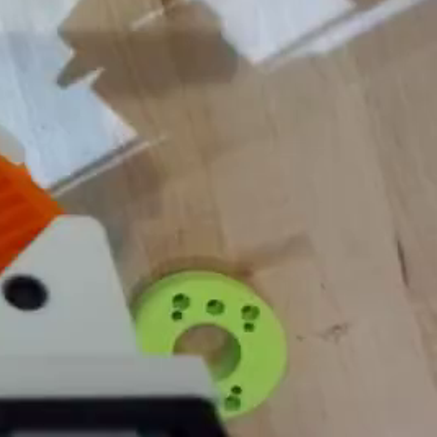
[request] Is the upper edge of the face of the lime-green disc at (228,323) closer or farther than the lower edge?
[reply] closer
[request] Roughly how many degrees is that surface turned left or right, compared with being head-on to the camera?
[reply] 19 degrees right
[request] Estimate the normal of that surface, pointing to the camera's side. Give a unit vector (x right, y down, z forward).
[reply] (0.31, 0.25, -0.92)
